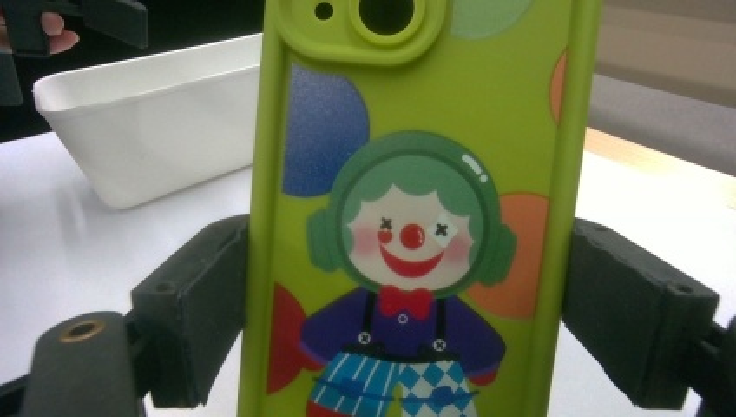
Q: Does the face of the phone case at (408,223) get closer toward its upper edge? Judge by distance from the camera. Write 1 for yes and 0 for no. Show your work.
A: Normal (right, down, forward): x=-0.03, y=0.10, z=-0.99
Result: 1
